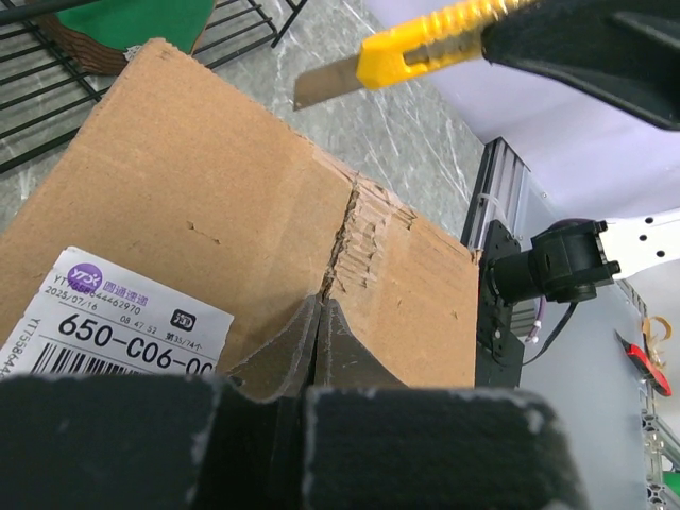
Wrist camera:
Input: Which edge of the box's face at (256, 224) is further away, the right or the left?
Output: the right edge
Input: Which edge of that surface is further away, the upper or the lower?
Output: the upper edge
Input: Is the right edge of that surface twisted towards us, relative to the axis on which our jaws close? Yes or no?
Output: no
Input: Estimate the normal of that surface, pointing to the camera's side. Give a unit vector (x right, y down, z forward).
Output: [0.58, -0.28, -0.77]
